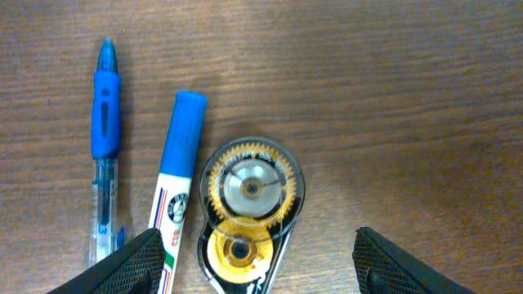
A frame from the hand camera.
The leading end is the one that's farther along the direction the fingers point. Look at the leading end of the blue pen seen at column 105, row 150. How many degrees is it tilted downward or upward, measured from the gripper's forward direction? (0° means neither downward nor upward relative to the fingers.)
61° up
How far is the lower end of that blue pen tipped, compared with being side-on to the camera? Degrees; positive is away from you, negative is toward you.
-2
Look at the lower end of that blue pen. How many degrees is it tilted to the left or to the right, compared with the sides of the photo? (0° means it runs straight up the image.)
1° left
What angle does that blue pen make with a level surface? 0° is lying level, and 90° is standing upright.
1°
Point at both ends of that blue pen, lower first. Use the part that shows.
column 104, row 263 and column 107, row 39
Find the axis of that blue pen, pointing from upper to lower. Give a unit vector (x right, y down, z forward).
(0.01, 1.00, -0.05)
